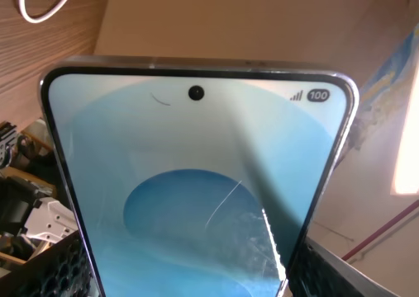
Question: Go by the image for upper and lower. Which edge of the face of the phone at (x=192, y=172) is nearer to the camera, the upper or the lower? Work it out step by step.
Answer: Normal (right, down, forward): [0.04, 0.47, -0.88]
Result: the upper edge

